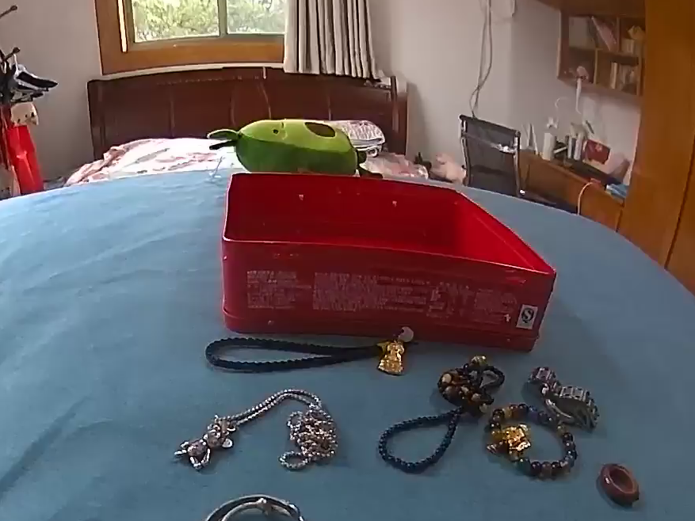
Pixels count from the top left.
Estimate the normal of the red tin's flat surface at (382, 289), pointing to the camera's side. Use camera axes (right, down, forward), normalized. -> [0.16, 0.35, -0.92]
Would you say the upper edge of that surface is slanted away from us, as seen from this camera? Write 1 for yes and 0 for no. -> 0
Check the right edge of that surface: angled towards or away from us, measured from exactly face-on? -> away
